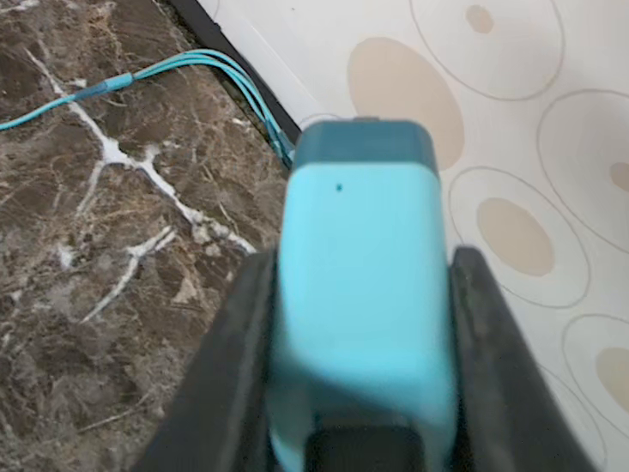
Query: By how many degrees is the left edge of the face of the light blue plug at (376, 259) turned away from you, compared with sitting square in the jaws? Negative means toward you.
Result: -1
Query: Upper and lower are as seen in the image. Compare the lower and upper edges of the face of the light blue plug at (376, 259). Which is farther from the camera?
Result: Upper
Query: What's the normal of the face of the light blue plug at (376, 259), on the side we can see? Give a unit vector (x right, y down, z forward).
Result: x=-0.04, y=-0.59, z=-0.81
